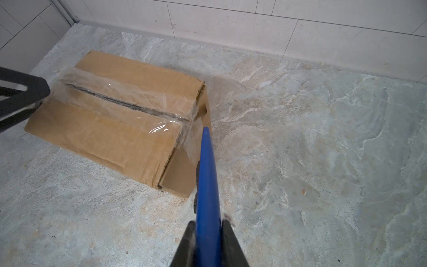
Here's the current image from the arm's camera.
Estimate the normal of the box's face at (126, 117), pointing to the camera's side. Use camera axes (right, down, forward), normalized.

[0.03, -0.41, -0.91]

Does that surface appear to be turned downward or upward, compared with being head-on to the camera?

Upward.

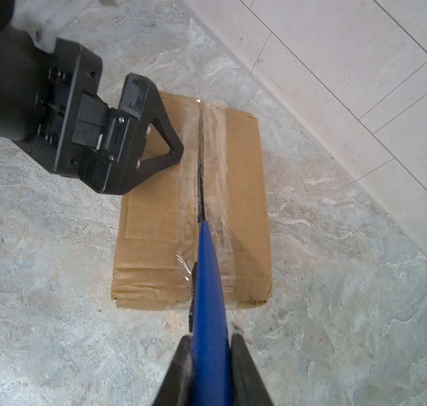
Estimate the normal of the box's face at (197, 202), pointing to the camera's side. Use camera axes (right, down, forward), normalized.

[0.32, -0.38, -0.87]

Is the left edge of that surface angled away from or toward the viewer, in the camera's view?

Toward the viewer.

